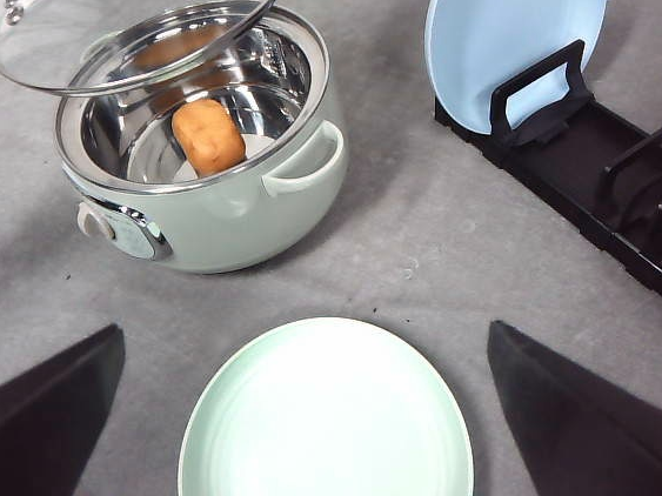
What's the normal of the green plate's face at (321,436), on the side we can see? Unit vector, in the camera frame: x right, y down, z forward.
[-0.13, -0.50, -0.85]

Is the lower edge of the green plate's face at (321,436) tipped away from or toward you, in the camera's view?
toward

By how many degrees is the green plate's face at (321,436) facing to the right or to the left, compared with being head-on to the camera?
9° left

